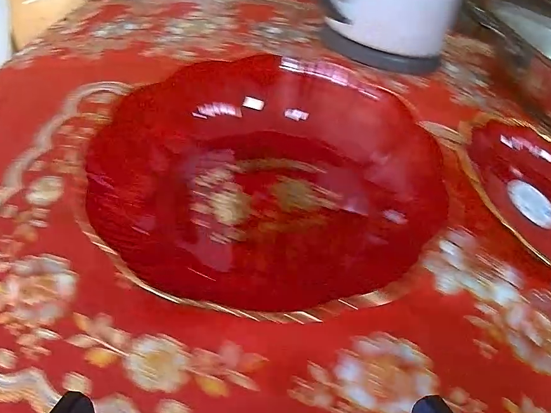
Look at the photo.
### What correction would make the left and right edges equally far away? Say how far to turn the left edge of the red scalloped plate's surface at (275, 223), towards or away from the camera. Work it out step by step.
Normal (right, down, forward): [0.07, -0.64, -0.76]
Result: turn it away from the camera by 5°

